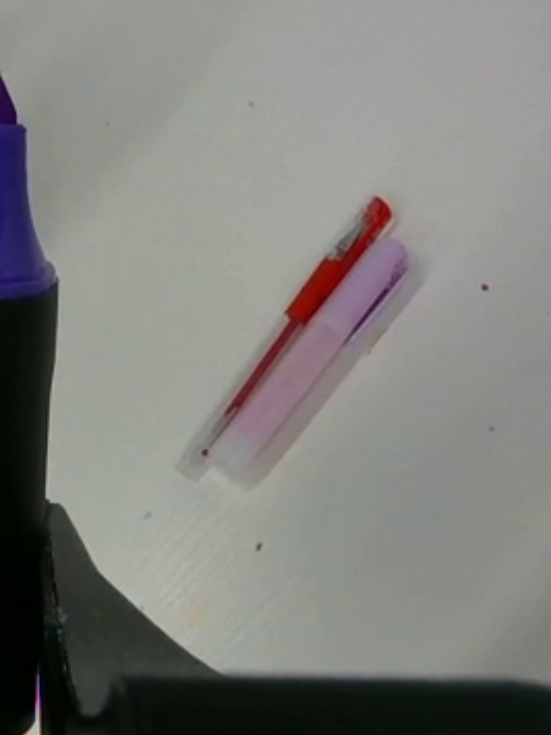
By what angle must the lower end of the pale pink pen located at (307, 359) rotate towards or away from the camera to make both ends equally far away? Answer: turn it away from the camera by 8°
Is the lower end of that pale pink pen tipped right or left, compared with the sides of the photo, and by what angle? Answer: left by 39°
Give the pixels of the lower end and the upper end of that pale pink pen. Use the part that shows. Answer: (221, 465) and (401, 244)
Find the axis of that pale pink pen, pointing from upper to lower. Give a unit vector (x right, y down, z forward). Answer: x=-0.61, y=0.79, z=-0.11
